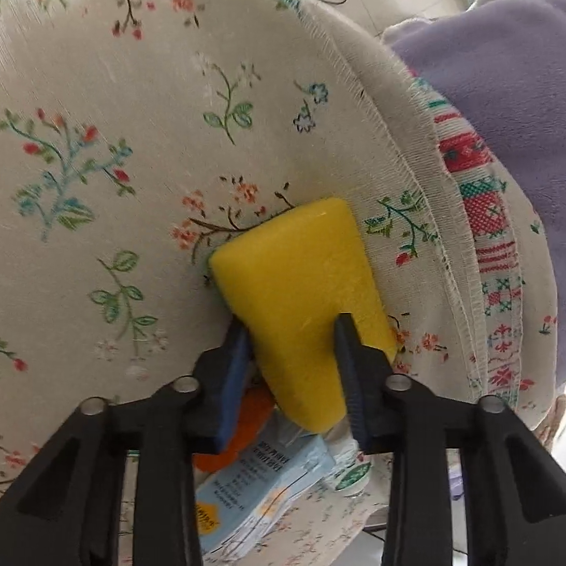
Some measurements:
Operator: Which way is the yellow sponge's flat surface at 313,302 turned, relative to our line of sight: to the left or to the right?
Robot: Right.
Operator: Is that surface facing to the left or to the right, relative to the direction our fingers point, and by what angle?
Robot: Right by 32°.
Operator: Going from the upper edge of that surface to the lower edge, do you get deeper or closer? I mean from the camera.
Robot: Deeper.
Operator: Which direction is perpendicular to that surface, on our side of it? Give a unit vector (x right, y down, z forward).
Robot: x=0.50, y=0.14, z=-0.85
